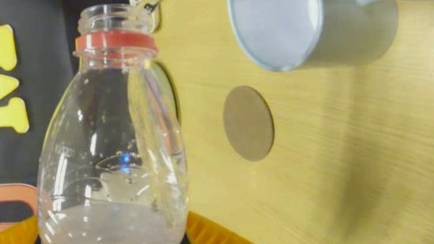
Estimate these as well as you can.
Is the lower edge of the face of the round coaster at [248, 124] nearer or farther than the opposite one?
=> Farther.
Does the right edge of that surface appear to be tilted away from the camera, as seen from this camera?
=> No.
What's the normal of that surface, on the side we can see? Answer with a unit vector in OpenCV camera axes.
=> (-0.89, 0.16, -0.42)
